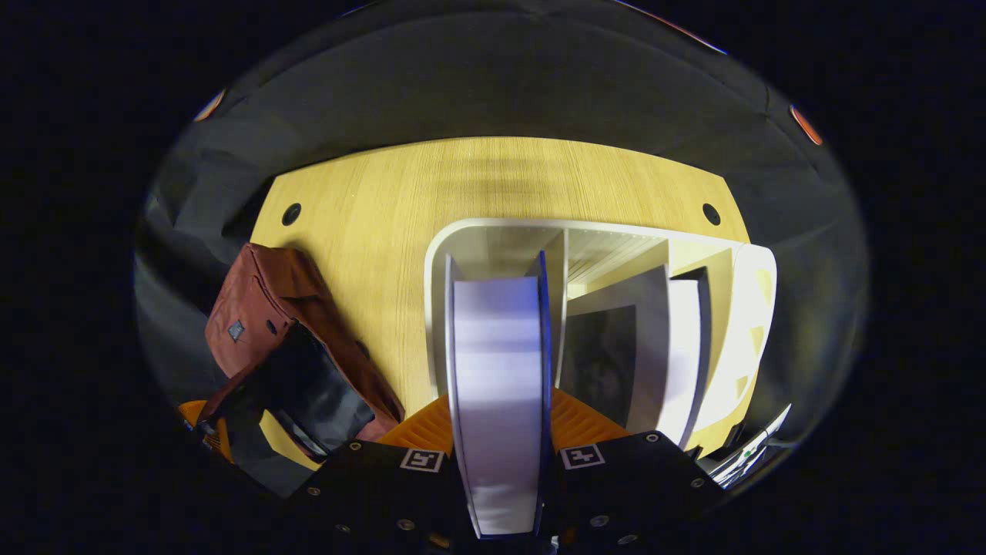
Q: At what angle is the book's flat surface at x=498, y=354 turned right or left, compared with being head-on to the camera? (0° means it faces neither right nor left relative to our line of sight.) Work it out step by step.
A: Normal (right, down, forward): (-0.02, -0.24, -0.97)
Result: 0 degrees.
